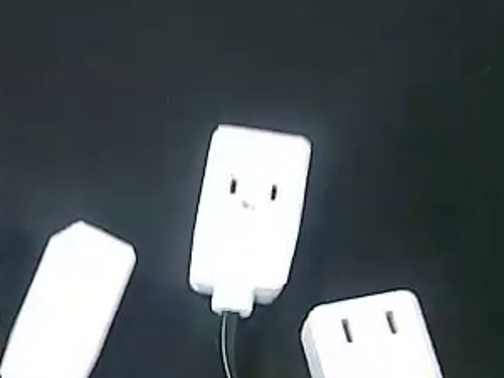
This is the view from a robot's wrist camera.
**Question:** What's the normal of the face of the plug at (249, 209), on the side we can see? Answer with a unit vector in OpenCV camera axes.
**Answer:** [0.15, -0.31, -0.94]

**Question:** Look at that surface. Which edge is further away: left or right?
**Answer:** Right

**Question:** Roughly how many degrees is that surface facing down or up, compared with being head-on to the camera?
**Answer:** Up by 17 degrees

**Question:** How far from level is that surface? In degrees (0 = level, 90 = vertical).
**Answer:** 7 degrees

